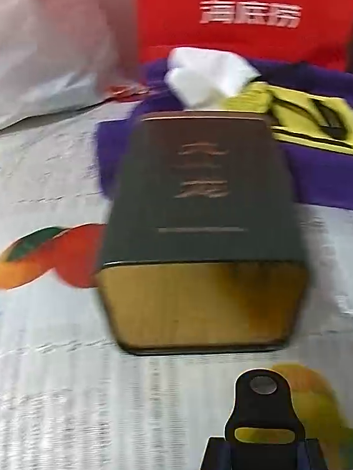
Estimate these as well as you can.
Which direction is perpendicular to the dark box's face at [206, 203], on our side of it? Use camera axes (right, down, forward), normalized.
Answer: (-0.05, -0.73, -0.69)
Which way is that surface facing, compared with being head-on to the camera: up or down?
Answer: Up.
